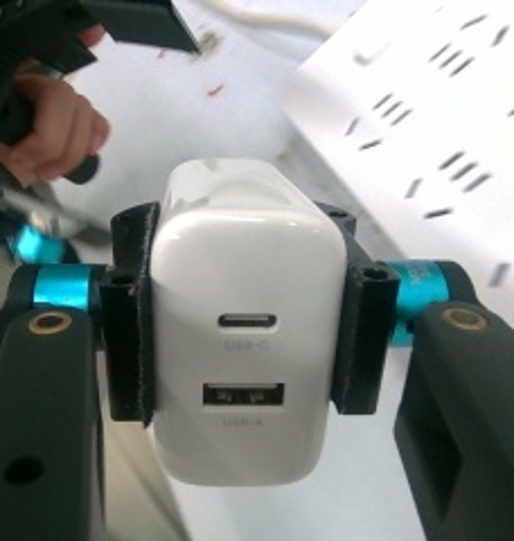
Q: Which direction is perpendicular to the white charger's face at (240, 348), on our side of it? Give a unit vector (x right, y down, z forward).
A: (0.11, 0.34, -0.93)
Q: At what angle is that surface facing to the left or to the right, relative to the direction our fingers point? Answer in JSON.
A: {"direction": "left", "degrees": 1}
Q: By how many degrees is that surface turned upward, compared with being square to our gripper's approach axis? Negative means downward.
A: -2
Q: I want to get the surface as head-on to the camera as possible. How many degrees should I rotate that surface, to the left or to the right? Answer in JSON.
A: {"turn": "left", "degrees": 5}
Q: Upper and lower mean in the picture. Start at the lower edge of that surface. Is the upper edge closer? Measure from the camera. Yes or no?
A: yes
